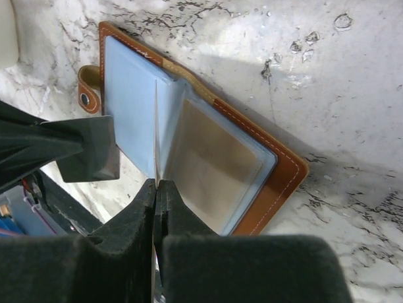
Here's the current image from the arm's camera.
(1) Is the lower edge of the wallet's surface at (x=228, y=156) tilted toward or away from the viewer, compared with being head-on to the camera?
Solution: away
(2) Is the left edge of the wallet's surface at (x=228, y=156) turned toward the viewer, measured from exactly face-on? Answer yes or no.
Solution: no
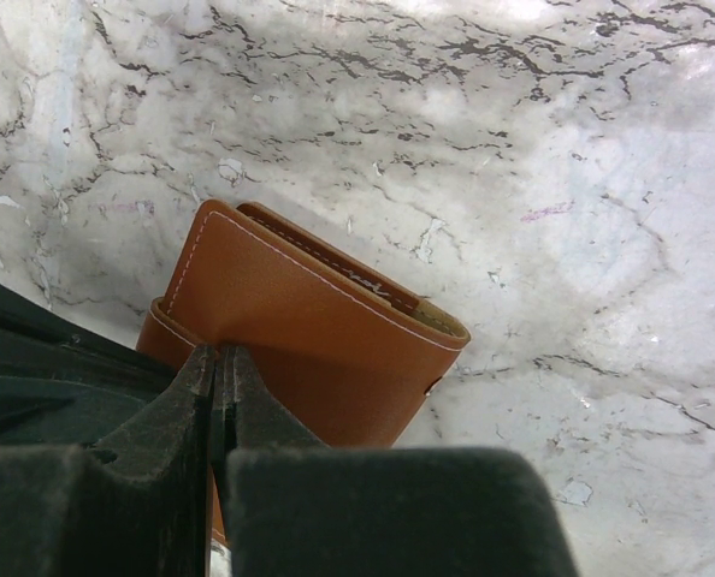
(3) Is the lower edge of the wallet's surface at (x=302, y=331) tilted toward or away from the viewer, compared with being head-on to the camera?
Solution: away
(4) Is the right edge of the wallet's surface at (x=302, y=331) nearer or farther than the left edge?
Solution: nearer
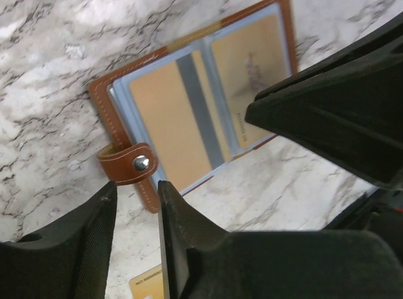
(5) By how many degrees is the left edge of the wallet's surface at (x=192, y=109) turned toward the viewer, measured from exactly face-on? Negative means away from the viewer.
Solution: 33
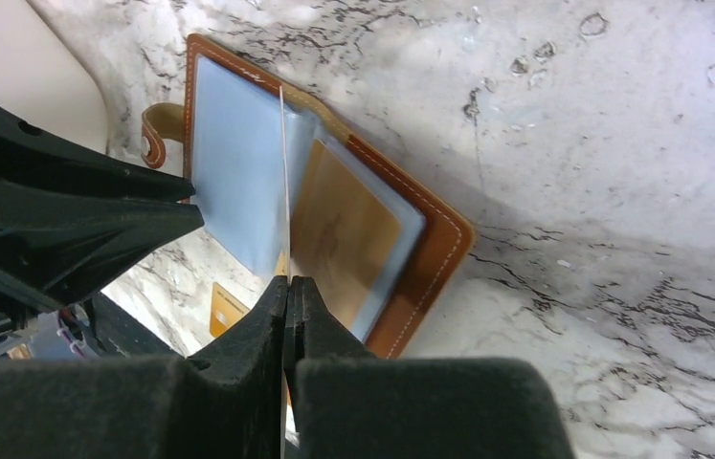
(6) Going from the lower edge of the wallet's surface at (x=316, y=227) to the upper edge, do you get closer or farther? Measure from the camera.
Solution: closer
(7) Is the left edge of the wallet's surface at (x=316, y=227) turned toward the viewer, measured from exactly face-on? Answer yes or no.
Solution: no
